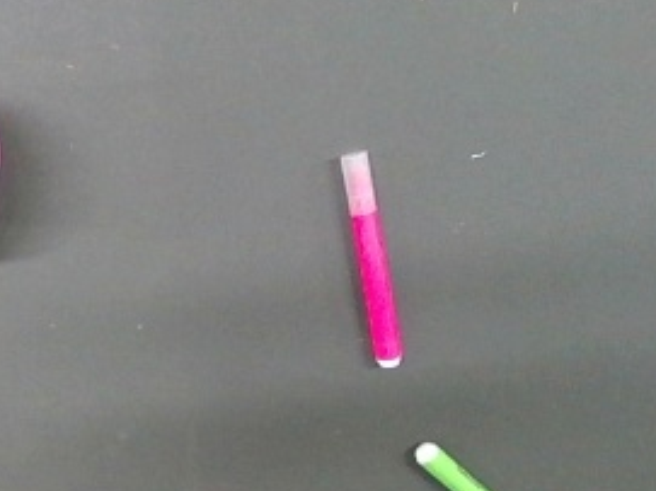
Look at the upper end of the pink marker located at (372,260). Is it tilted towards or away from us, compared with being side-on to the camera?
towards us
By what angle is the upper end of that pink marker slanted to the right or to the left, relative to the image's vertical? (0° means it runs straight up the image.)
to the left by 10°
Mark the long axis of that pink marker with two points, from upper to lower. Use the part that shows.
(354,152) and (391,367)
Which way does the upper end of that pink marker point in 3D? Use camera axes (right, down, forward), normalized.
(-0.18, -0.97, -0.19)
